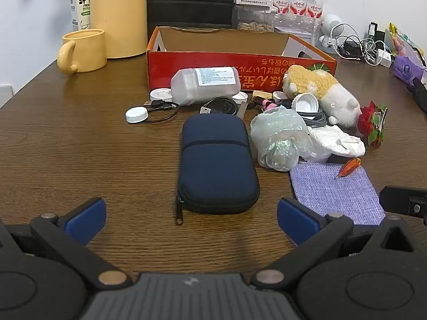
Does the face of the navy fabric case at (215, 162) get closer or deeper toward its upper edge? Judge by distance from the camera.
deeper
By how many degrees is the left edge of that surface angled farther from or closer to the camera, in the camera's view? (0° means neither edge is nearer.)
closer by 5°
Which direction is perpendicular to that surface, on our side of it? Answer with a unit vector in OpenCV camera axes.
(0.06, -0.74, -0.67)
